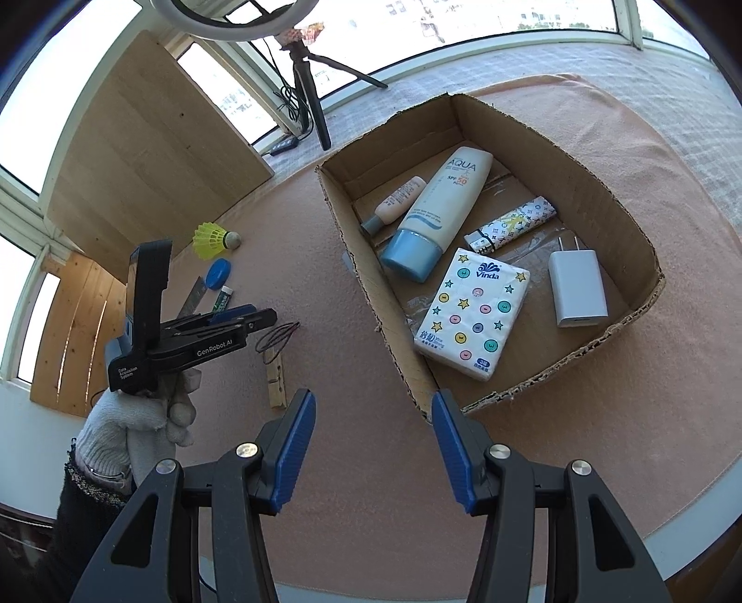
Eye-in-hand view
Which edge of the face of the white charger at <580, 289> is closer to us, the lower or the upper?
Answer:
The lower edge
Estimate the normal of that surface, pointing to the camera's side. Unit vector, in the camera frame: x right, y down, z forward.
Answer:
x=-0.48, y=-0.33, z=-0.81
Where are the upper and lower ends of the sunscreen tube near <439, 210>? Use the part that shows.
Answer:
<480, 147> and <398, 274>
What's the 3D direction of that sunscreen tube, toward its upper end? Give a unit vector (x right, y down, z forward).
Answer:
x=0.54, y=-0.84, z=0.08
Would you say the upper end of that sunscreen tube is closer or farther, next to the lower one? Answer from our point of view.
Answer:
Farther
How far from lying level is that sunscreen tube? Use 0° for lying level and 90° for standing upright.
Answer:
1 degree
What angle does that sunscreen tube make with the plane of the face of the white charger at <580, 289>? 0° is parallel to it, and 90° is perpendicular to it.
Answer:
3 degrees
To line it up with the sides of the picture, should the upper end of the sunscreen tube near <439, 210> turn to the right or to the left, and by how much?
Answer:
Turn it 33 degrees to the left
